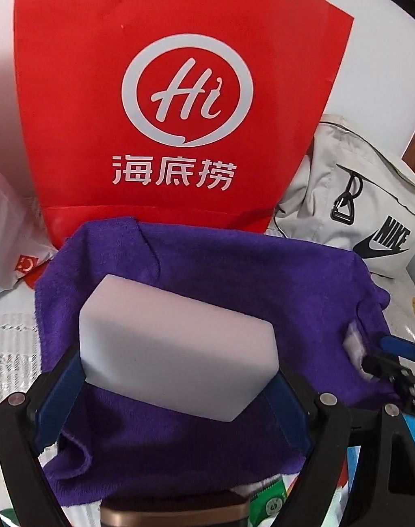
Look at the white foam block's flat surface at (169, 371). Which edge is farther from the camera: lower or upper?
the lower edge
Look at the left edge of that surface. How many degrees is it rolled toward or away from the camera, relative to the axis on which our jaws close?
away from the camera by 9 degrees
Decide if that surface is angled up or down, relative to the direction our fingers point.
down
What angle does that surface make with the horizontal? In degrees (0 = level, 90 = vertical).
63 degrees
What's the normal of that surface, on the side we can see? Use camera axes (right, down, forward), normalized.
(-0.02, 0.37, -0.93)
